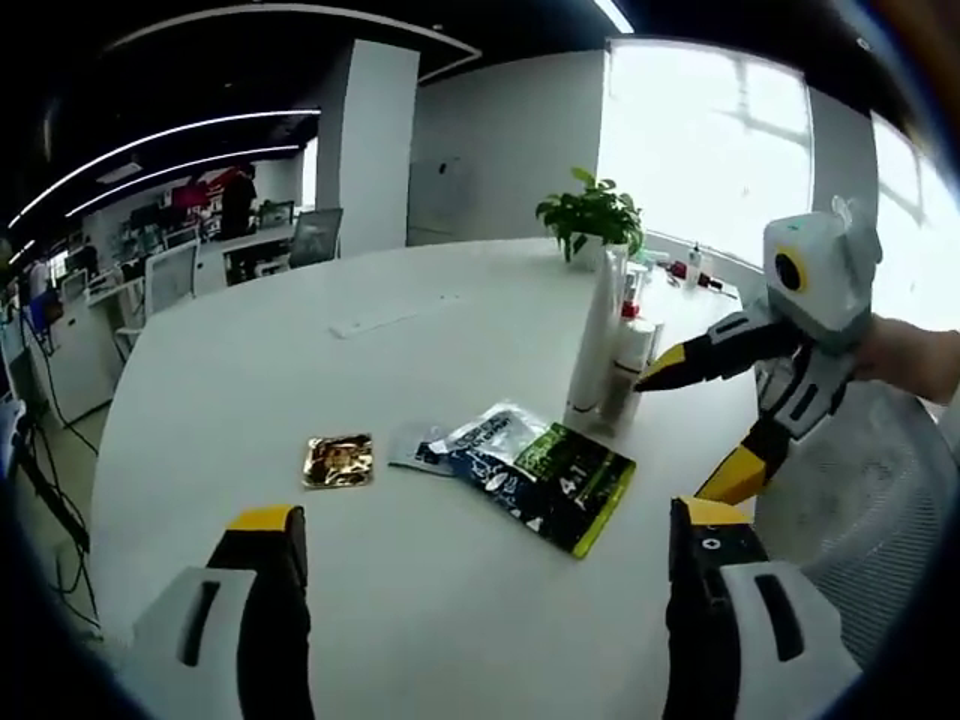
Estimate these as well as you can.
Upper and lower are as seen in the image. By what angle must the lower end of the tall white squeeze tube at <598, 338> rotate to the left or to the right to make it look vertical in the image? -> turn it 12 degrees right
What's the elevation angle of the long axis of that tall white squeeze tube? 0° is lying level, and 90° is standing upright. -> 87 degrees
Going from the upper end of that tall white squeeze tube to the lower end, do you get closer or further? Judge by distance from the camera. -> further
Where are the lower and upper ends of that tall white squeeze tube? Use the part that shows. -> <576, 428> and <615, 247>
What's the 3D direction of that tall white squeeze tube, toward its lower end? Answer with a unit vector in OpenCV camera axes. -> x=-0.02, y=0.85, z=0.53
